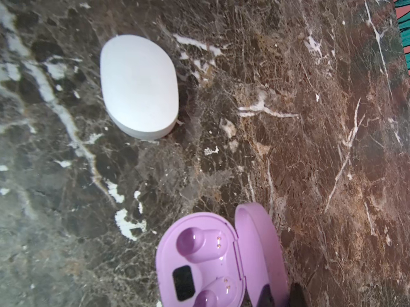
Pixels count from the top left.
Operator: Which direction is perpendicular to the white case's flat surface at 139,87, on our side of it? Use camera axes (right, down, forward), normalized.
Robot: x=0.19, y=-0.22, z=-0.96
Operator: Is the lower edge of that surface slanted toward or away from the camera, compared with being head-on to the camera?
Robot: toward the camera
